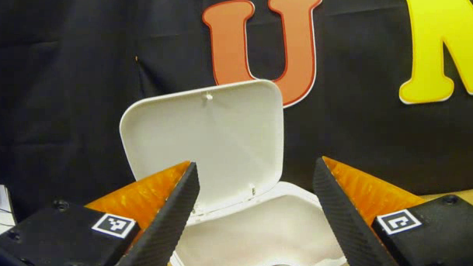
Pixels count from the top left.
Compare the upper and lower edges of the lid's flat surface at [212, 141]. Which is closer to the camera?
upper
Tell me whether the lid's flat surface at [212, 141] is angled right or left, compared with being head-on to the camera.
right
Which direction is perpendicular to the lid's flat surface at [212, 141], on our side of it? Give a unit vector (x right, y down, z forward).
x=0.49, y=0.40, z=-0.77
